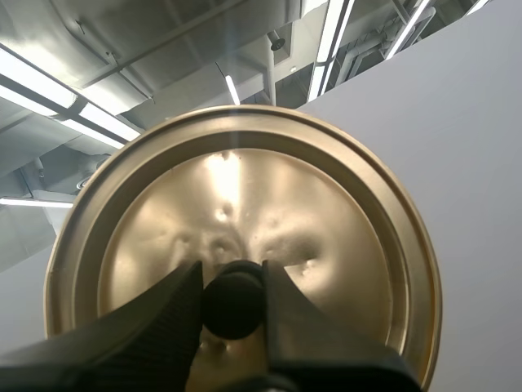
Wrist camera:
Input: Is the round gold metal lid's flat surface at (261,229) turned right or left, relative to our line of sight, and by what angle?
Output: 3° left.
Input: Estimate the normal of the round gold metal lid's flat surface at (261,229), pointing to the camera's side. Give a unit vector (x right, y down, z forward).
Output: [-0.06, -0.10, -0.99]
